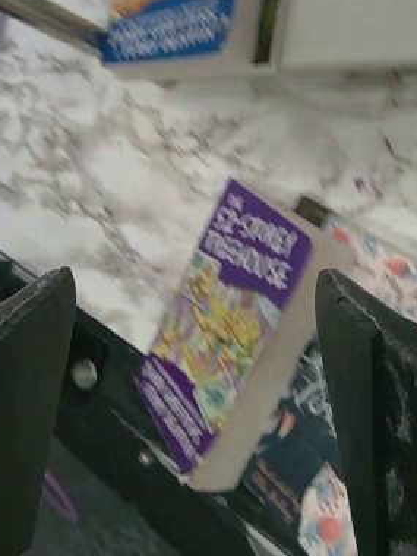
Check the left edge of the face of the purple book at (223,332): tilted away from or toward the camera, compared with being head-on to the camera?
away
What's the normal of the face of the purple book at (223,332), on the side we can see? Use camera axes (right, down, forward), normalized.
[-0.81, -0.21, -0.54]
